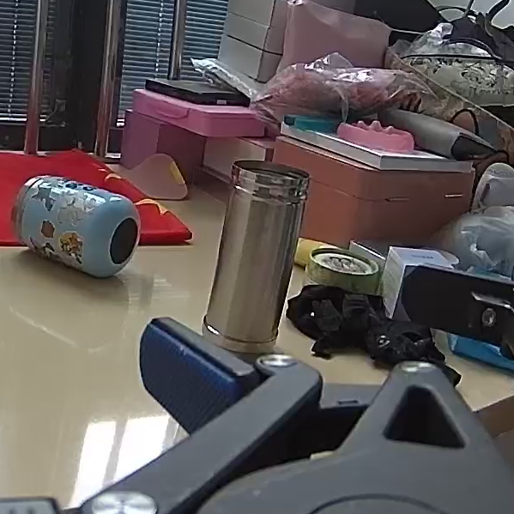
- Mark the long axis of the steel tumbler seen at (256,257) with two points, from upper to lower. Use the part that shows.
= (273,162) and (234,351)
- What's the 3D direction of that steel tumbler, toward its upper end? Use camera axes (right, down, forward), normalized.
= (0.19, -0.95, -0.25)
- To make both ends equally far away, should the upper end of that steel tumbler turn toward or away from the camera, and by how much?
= turn it 15 deg away from the camera
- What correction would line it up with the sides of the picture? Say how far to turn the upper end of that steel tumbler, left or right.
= turn it 12 deg left
